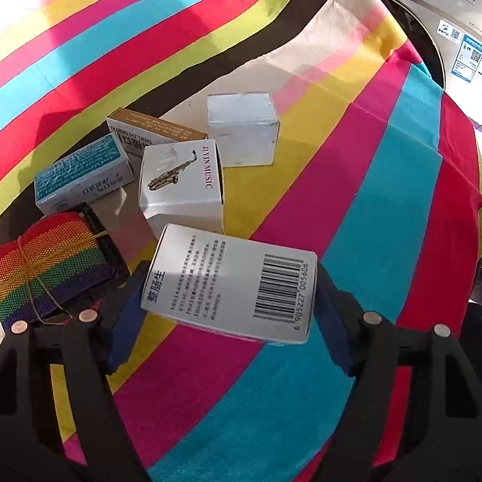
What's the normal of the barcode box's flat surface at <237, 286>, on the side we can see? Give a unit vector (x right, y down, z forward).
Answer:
(0.04, -0.41, -0.91)
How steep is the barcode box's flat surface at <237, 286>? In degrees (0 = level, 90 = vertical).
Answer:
2 degrees
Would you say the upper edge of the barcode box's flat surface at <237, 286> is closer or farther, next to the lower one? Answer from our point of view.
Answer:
farther
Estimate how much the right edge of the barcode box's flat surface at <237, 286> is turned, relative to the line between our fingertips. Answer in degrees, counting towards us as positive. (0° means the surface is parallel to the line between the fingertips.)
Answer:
0
